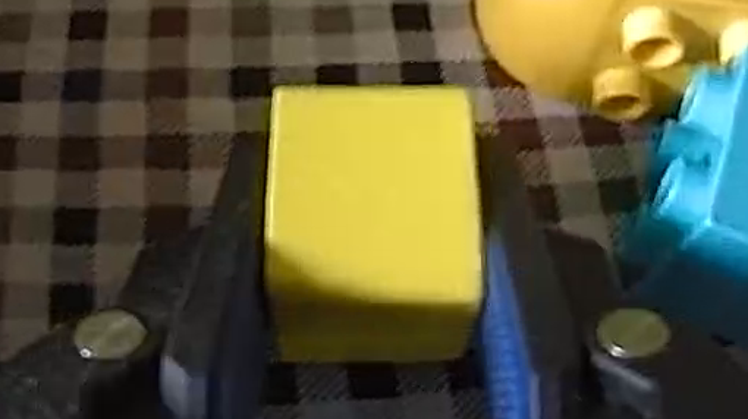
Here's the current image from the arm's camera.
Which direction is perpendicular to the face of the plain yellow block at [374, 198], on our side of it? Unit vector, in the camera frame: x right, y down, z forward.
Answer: (0.02, -0.35, -0.94)
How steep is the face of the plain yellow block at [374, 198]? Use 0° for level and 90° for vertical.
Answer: 4 deg.
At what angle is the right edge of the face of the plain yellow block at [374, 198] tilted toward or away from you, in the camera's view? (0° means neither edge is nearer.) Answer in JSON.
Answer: {"direction": "away", "degrees": 1}
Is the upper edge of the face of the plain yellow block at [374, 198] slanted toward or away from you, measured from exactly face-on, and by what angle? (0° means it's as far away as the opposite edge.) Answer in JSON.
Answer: {"direction": "away", "degrees": 21}
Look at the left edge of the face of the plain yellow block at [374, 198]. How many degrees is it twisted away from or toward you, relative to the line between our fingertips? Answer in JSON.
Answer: {"direction": "none", "degrees": 0}
